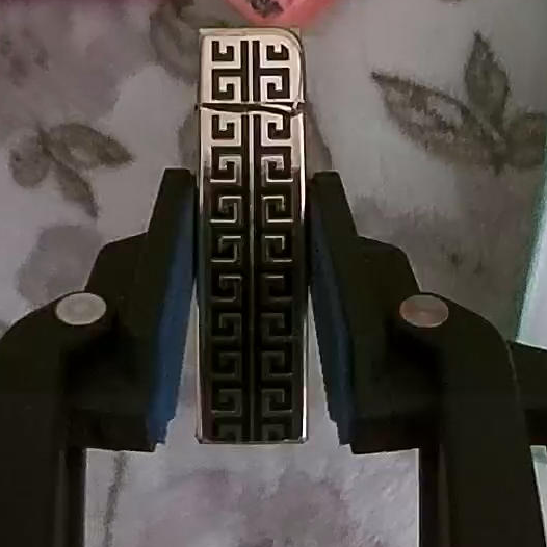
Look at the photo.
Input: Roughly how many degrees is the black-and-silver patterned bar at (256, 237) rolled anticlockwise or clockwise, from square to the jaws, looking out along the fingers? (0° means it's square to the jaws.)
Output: anticlockwise by 2°
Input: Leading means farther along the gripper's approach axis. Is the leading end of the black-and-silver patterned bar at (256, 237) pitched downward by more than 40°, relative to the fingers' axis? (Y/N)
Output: N
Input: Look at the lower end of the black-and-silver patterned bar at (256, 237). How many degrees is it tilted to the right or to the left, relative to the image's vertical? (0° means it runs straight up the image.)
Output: right by 2°
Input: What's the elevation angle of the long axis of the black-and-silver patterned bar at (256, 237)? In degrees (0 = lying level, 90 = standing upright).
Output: 0°
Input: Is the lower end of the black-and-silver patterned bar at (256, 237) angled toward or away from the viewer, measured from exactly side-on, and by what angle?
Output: away by 2°
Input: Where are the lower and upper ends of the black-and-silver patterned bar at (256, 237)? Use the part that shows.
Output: (262, 443) and (249, 29)
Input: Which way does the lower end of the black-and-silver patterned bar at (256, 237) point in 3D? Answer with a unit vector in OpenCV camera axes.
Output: (0.03, 1.00, 0.09)
